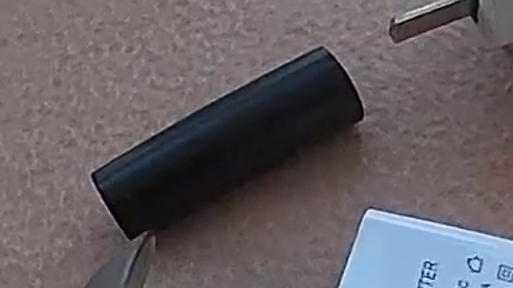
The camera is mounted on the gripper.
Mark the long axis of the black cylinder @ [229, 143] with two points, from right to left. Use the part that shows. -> [349, 78] and [110, 214]
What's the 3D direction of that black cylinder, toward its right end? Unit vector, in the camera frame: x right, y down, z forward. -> x=0.86, y=-0.50, z=0.11
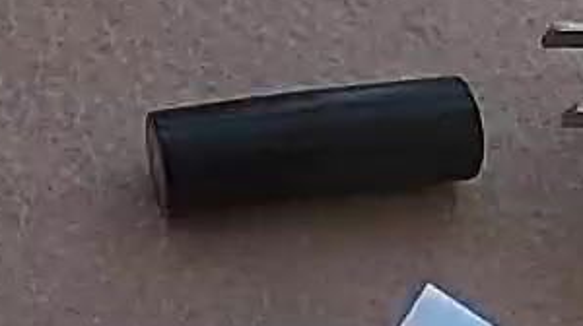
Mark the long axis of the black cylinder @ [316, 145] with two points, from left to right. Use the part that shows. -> [150, 171] and [481, 123]
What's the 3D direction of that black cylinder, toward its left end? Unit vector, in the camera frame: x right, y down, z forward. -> x=-0.95, y=0.16, z=-0.26
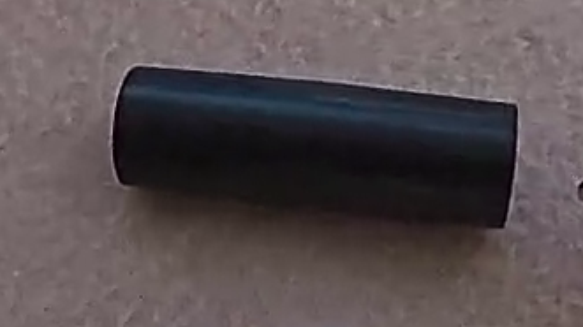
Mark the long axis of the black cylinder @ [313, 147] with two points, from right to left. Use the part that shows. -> [514, 170] and [112, 126]
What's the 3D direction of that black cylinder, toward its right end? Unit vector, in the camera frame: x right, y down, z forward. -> x=0.98, y=0.11, z=-0.13
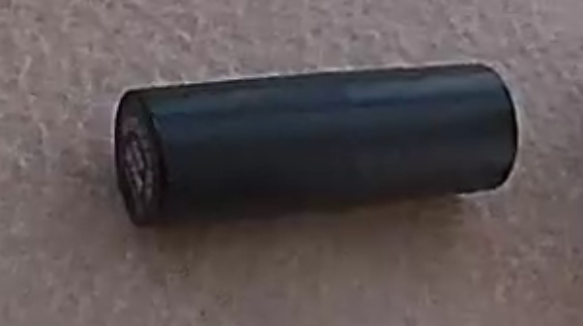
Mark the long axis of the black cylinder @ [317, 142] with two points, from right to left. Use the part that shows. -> [516, 123] and [116, 164]
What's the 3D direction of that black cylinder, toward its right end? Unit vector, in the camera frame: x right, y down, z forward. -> x=0.89, y=-0.10, z=0.45
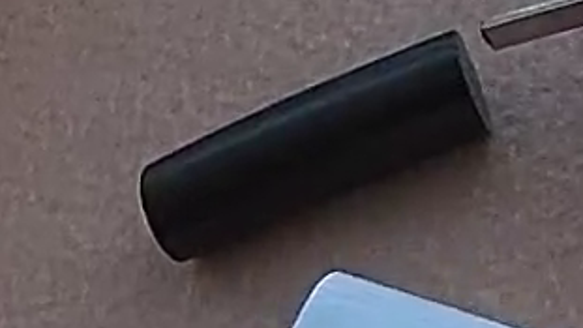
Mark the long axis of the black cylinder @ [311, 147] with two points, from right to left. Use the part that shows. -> [476, 74] and [150, 228]
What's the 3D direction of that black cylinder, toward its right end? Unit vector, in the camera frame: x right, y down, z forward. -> x=0.87, y=-0.39, z=-0.29
